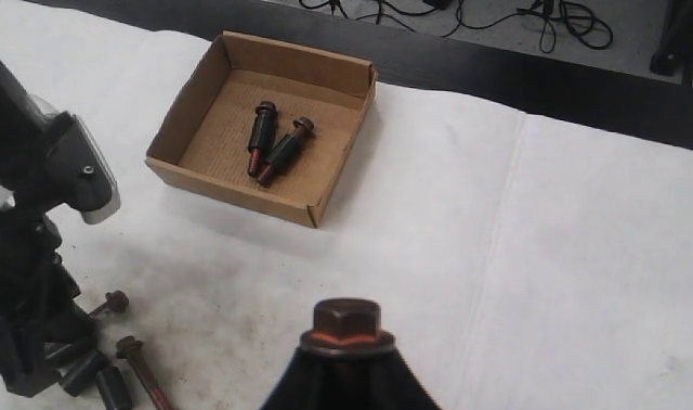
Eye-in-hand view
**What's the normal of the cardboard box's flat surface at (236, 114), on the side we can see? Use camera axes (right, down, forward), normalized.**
(-0.09, -0.47, -0.88)

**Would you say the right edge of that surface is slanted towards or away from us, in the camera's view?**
towards us

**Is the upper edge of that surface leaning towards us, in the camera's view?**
no

